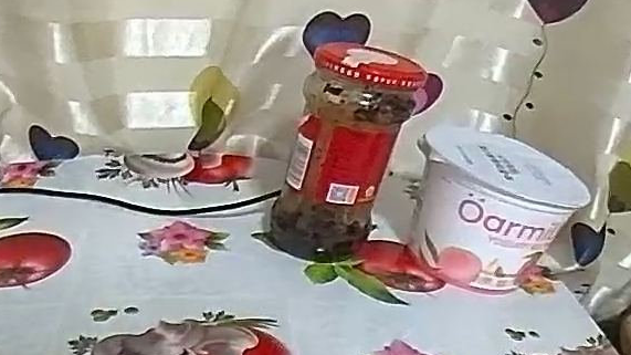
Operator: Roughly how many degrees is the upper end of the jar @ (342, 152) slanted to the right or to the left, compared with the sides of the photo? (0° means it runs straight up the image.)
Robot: to the right by 17°
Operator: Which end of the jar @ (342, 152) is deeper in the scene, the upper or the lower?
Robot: the lower end
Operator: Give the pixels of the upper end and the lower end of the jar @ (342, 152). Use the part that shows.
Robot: (376, 47) and (312, 260)
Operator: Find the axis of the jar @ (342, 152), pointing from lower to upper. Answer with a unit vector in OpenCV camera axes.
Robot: x=0.20, y=-0.90, z=-0.39
